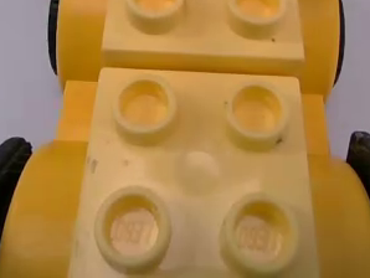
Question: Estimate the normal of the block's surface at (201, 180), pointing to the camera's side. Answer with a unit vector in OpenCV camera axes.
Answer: (0.04, -0.26, -0.96)

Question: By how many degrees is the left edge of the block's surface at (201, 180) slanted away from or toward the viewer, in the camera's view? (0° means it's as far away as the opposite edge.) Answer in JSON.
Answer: {"direction": "toward", "degrees": 4}

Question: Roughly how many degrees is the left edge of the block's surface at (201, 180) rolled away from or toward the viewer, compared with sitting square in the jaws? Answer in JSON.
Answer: {"direction": "toward", "degrees": 3}

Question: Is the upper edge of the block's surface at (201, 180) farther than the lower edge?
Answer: yes

